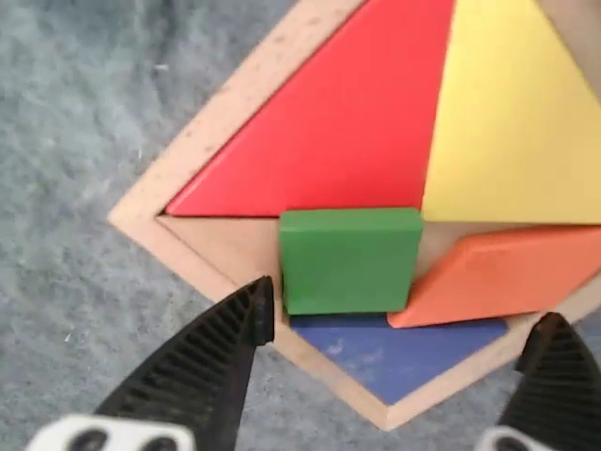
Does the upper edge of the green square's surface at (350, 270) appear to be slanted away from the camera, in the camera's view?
no

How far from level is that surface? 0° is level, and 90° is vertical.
9°

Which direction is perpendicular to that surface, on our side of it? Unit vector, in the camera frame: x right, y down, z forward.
x=-0.03, y=0.56, z=-0.82

